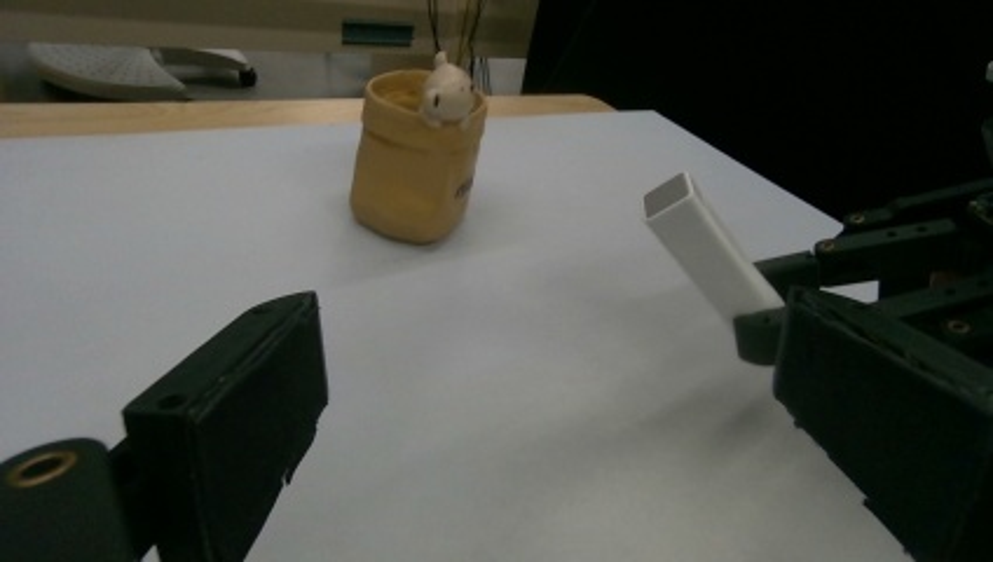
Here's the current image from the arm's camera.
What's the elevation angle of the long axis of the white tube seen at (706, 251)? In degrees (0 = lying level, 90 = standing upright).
36°.

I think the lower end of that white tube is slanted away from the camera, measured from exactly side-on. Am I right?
Yes.

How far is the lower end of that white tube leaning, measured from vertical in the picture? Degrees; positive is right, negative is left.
36

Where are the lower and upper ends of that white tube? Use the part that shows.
(755, 319) and (659, 187)

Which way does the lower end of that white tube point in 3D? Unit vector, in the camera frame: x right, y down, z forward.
x=0.65, y=0.65, z=0.40

